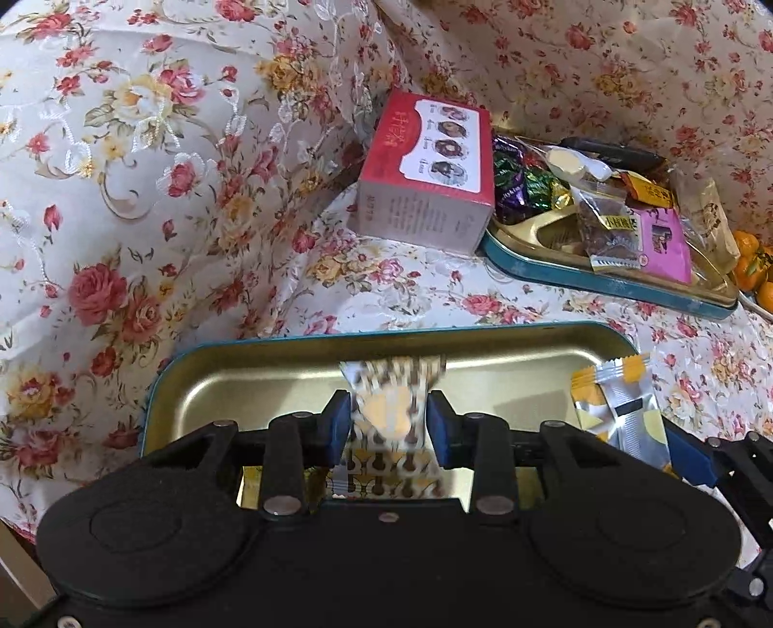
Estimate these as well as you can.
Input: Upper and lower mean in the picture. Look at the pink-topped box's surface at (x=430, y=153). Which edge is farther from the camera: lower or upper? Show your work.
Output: Normal (right, down, forward): [0.08, -0.44, -0.89]
Result: Upper
